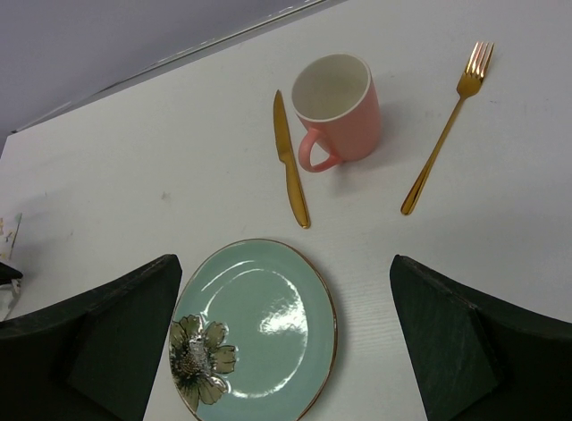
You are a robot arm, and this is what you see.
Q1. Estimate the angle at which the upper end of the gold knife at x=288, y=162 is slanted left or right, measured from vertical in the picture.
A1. 12° left

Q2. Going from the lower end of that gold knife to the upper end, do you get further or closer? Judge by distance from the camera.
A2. further

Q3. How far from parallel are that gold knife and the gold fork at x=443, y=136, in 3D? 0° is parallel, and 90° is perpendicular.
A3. 43°

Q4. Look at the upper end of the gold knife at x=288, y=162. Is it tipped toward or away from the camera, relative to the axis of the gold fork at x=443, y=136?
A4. away

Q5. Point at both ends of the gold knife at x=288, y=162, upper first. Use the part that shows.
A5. x=273, y=91 and x=303, y=229

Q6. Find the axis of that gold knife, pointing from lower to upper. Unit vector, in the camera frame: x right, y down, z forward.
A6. x=-0.17, y=-0.87, z=0.46

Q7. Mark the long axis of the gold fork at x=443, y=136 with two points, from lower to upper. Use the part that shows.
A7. x=403, y=214 and x=490, y=43

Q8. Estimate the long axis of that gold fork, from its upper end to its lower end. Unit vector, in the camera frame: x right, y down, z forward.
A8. x=-0.48, y=0.87, z=-0.13

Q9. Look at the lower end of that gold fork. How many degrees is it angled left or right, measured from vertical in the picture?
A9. 27° left

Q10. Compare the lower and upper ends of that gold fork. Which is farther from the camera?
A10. upper

